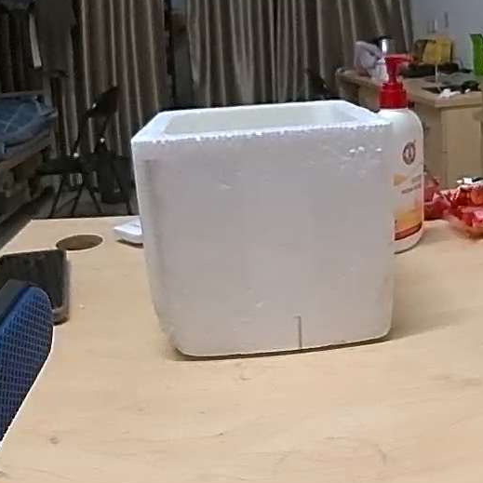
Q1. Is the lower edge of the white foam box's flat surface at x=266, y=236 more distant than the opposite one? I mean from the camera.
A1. yes

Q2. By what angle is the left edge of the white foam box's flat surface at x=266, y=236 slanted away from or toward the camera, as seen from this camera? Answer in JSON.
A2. {"direction": "toward", "degrees": 4}

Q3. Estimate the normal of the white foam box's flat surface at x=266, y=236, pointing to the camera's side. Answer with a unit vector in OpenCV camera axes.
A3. x=0.03, y=0.32, z=-0.95

